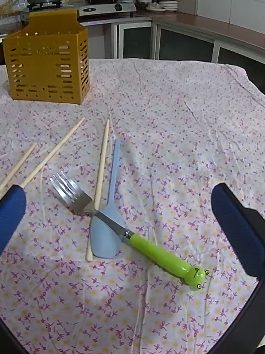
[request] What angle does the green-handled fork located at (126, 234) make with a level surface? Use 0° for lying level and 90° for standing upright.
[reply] 3 deg
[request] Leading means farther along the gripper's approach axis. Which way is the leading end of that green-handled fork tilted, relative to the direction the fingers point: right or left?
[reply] Left
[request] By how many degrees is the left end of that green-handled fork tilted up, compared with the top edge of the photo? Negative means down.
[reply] 33
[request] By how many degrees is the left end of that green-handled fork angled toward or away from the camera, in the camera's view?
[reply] 21 deg away from the camera
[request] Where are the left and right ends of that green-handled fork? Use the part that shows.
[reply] (50, 178) and (207, 280)
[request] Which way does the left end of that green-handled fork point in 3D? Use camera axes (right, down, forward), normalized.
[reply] (-0.80, -0.45, 0.40)
